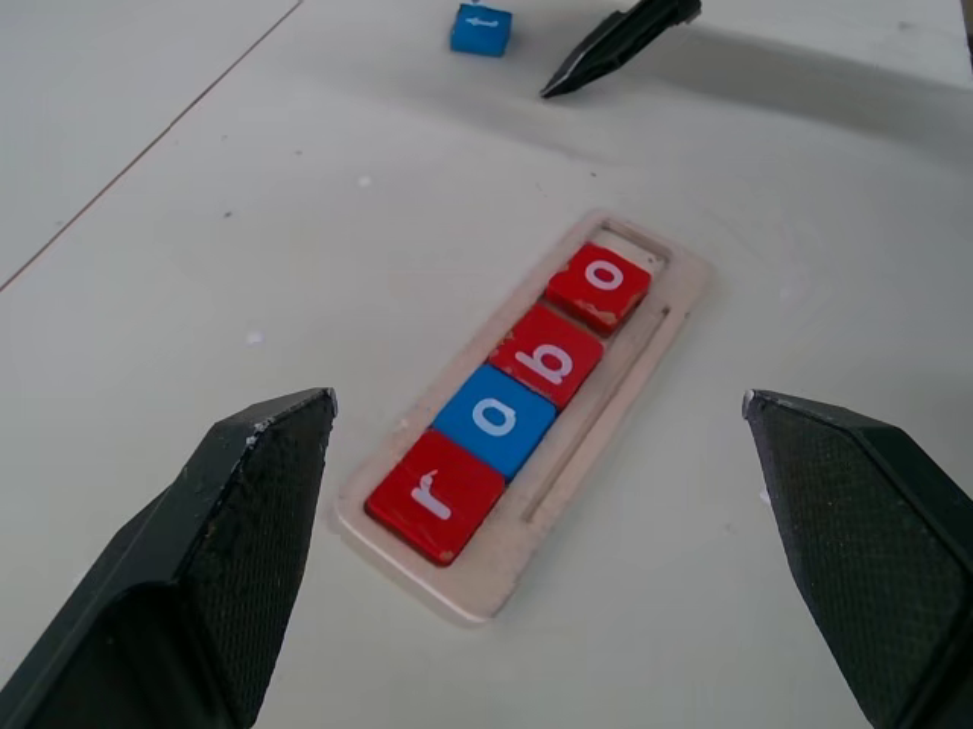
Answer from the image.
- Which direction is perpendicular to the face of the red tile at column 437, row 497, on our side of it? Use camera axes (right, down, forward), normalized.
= (0.08, -0.52, -0.85)
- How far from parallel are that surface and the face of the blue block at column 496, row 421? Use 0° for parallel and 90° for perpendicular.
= 2°
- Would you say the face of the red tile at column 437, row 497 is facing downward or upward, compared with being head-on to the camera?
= Up
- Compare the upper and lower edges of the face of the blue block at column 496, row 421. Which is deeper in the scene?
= Upper
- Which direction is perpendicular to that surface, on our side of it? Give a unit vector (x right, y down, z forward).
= (0.09, -0.54, -0.84)
